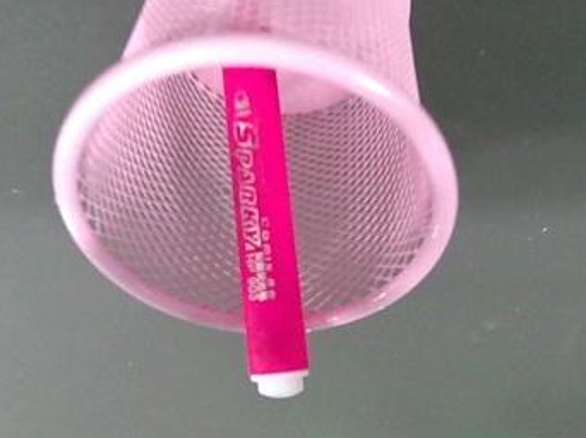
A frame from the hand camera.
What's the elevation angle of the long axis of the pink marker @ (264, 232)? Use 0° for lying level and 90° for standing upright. 48°
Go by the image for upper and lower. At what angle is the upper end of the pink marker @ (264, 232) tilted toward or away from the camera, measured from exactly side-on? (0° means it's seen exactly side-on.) 4° away from the camera
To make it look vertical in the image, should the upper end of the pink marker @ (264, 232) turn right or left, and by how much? turn it 5° right
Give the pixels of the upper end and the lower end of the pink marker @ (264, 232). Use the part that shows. (249, 65) and (280, 397)
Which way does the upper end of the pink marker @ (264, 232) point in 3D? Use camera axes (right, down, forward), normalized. [-0.10, -0.99, 0.08]
